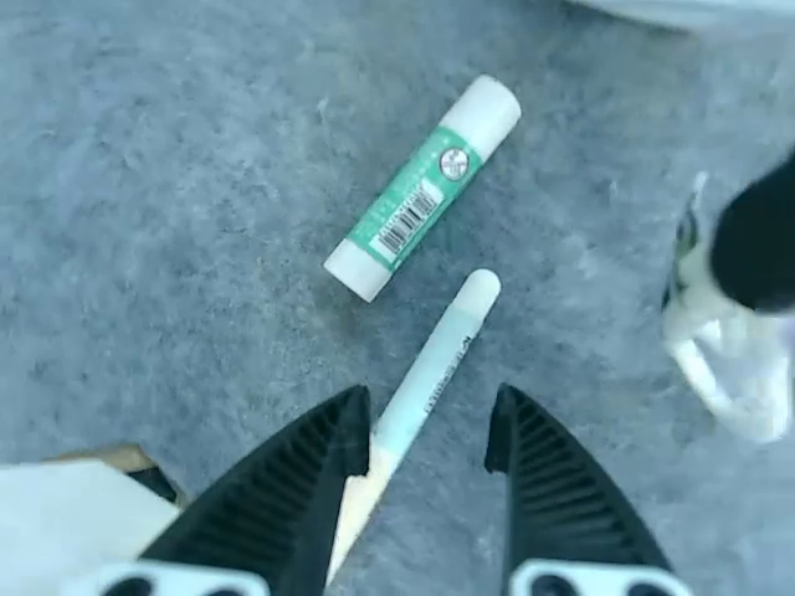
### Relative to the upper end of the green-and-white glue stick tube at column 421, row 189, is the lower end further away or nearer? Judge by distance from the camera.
nearer

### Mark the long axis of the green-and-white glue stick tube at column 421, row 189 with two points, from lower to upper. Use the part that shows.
column 342, row 282 and column 507, row 89

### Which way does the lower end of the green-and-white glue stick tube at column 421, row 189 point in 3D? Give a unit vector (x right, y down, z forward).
[-0.64, 0.76, -0.09]

